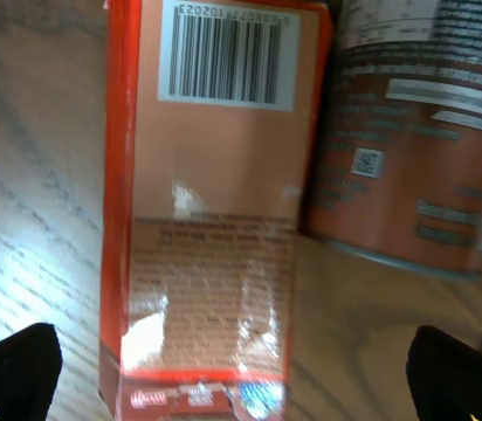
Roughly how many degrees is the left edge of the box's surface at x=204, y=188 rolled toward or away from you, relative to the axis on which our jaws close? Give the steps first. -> Normal (right, down, forward): (0.15, 0.17, -0.97)
Line between the fingertips: (1.00, 0.01, 0.03)
Result: toward me by 7°
